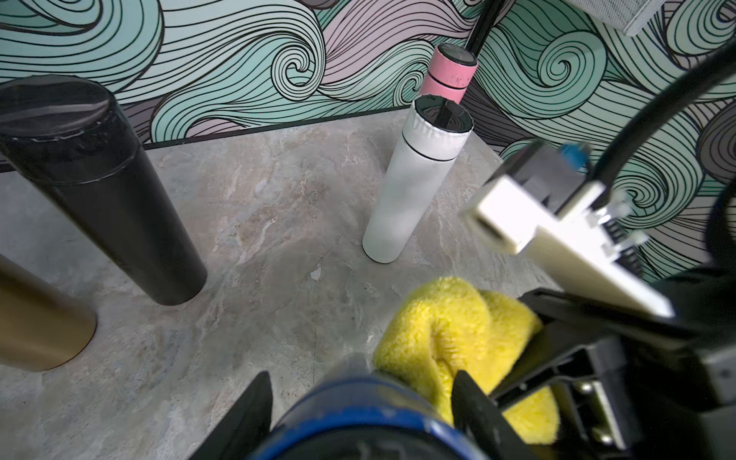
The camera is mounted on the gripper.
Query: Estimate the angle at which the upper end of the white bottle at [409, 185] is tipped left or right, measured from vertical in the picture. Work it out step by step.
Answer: Ends: upper [449, 100]; lower [374, 260]
Result: 25 degrees right.
